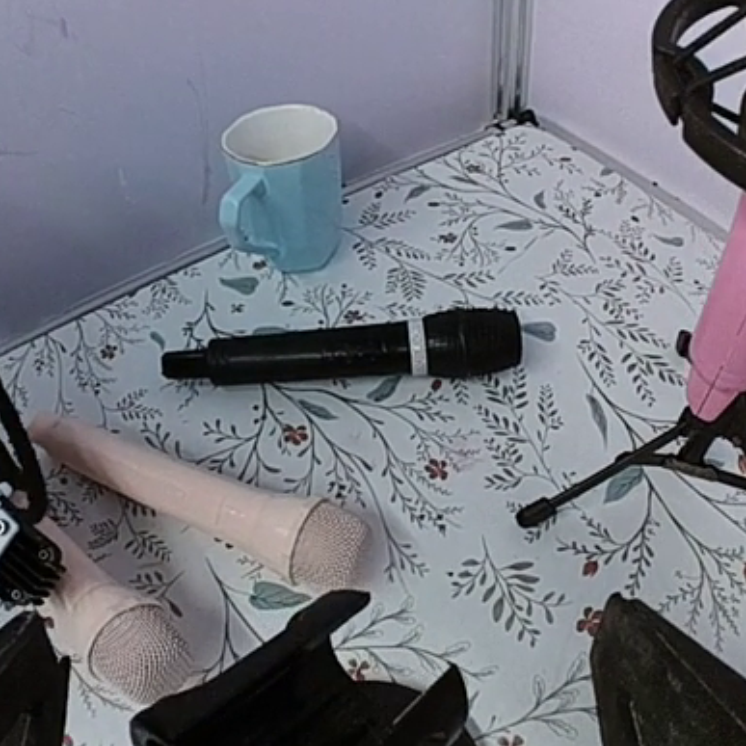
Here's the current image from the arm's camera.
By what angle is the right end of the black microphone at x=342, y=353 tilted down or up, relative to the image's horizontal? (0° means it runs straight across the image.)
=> 5 degrees up
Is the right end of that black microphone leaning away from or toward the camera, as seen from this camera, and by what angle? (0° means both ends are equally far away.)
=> 8 degrees toward
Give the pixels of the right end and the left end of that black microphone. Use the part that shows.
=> x=522, y=336 and x=162, y=367
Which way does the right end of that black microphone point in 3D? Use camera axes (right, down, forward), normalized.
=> [0.99, -0.08, -0.09]
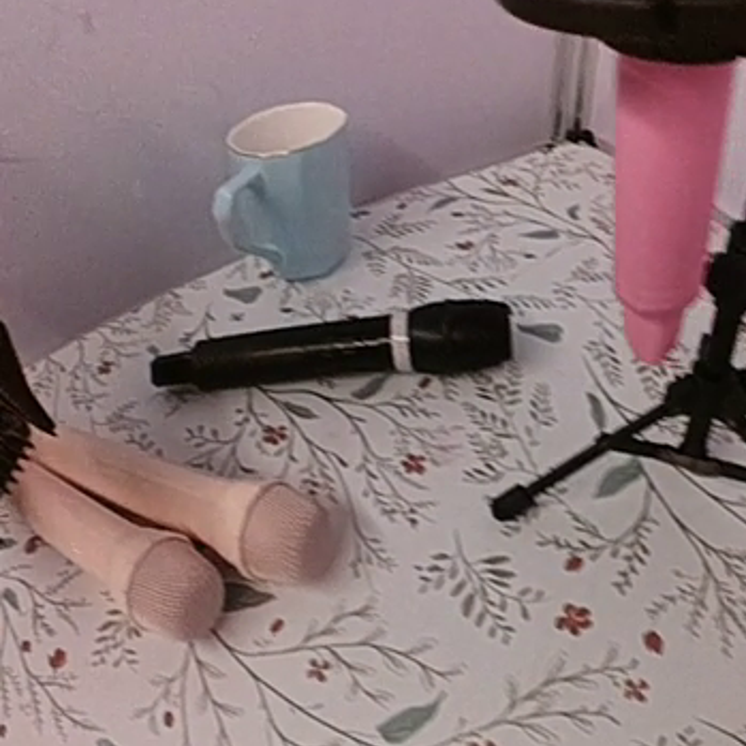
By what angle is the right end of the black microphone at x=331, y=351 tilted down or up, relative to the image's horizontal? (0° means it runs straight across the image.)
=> 7 degrees up
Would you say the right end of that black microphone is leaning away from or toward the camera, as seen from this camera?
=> toward
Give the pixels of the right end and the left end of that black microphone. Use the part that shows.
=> x=511, y=334 and x=151, y=375
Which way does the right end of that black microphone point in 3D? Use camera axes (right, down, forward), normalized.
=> [0.97, -0.09, -0.23]
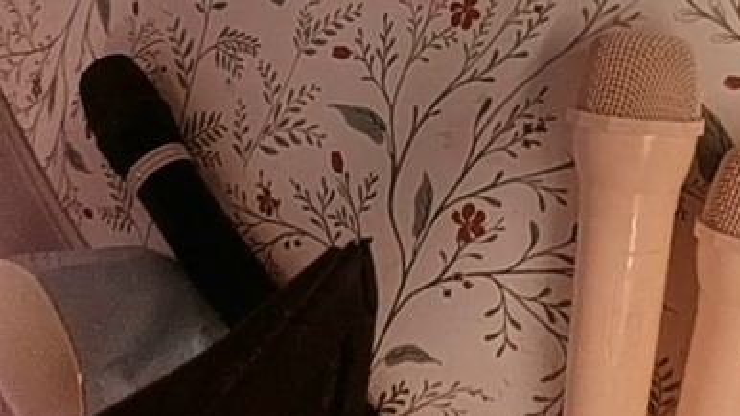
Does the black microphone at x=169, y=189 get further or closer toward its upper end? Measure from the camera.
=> further
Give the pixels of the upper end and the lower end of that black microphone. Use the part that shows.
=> x=99, y=59 and x=251, y=311
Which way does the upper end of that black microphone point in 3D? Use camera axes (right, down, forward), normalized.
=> [-0.61, -0.78, 0.12]
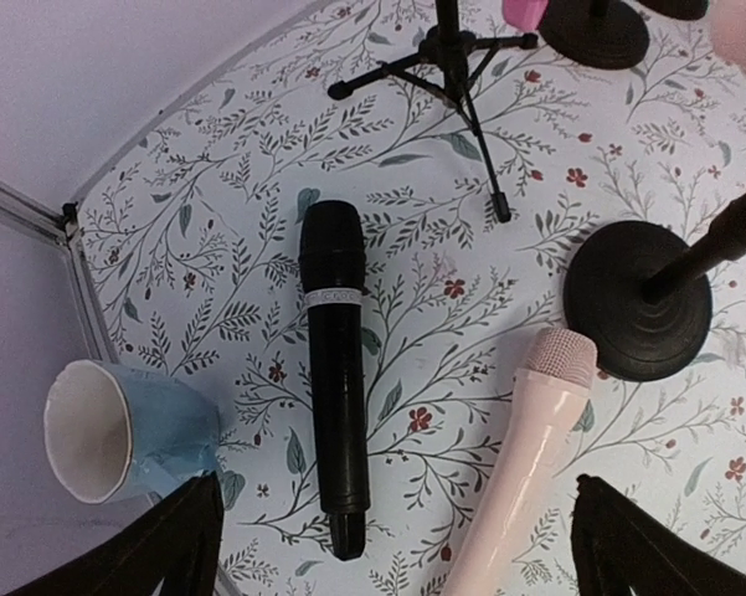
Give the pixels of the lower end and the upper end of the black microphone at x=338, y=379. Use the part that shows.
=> x=352, y=559 and x=330, y=200
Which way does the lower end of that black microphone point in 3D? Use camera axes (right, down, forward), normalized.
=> [0.06, 0.99, -0.16]
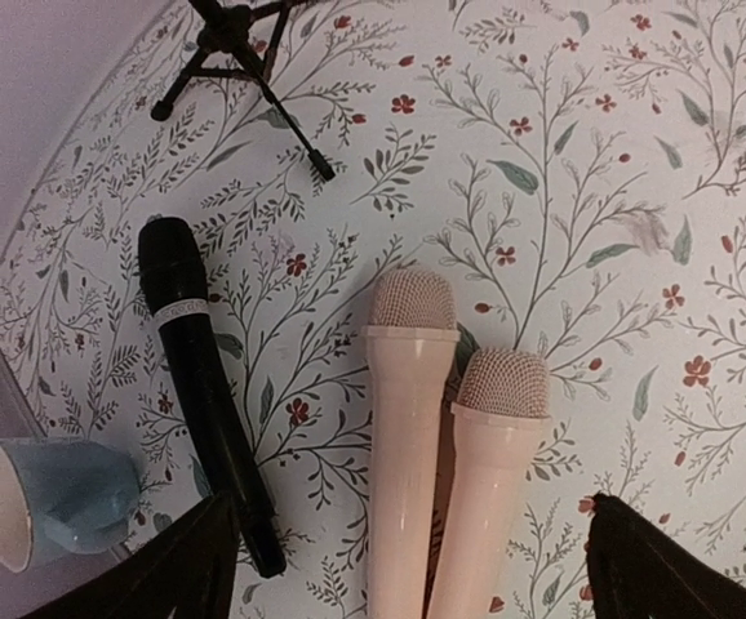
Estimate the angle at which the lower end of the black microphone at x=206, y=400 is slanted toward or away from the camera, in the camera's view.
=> 5 degrees toward
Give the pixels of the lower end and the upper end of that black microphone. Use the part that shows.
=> x=279, y=573 and x=158, y=218
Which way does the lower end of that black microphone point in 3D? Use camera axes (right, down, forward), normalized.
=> [0.35, 0.93, -0.14]
